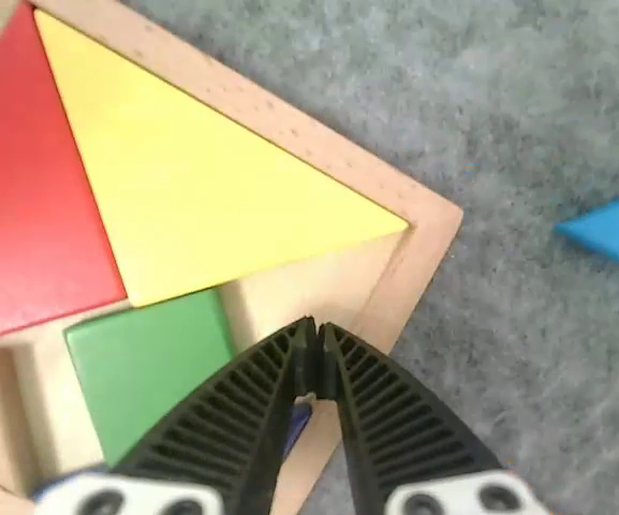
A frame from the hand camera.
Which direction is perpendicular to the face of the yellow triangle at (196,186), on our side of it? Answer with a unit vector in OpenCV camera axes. x=0.04, y=0.08, z=-1.00
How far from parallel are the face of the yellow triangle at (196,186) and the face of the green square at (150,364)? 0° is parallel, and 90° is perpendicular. 2°
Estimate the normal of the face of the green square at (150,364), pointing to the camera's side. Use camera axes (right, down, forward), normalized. x=0.07, y=0.06, z=-1.00
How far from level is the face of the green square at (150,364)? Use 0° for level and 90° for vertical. 1°
